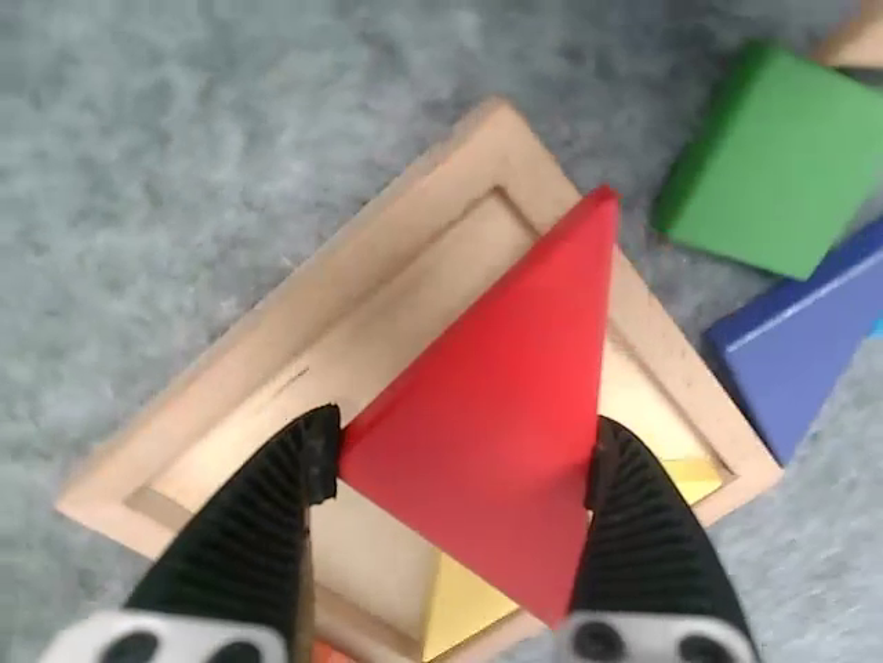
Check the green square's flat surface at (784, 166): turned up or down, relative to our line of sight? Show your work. Normal (right, down, forward): (0.20, 0.56, -0.80)
Result: down
